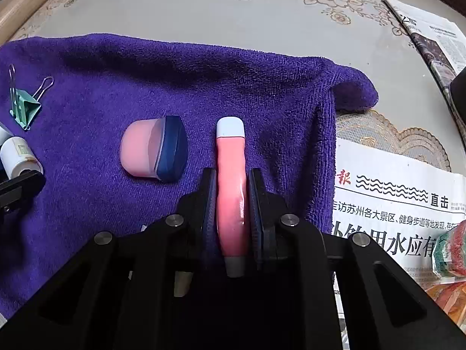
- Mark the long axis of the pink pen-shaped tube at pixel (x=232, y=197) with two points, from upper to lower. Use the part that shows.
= (x=229, y=116) and (x=235, y=277)
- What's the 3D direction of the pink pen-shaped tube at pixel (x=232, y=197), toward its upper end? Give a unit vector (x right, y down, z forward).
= (-0.04, -0.96, 0.29)
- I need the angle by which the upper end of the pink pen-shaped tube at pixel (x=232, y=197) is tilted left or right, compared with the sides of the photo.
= left by 2°
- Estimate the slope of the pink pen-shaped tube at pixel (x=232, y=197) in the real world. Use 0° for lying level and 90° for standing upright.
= 1°
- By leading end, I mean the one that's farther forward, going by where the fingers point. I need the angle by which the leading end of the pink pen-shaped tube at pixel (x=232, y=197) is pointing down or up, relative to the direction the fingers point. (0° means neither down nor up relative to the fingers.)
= up by 44°
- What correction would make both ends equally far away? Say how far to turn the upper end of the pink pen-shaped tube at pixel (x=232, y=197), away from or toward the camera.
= turn it toward the camera by 13°
